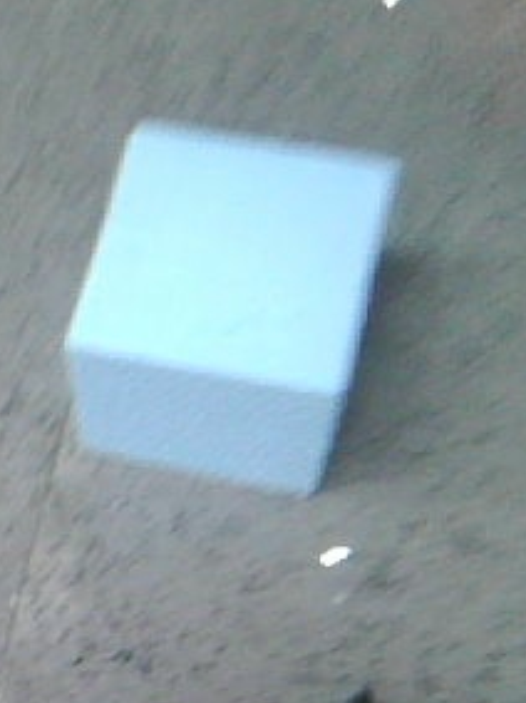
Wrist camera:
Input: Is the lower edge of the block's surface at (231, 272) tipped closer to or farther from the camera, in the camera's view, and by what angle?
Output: 35 degrees closer
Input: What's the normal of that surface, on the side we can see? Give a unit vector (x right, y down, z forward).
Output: x=0.09, y=-0.52, z=-0.85
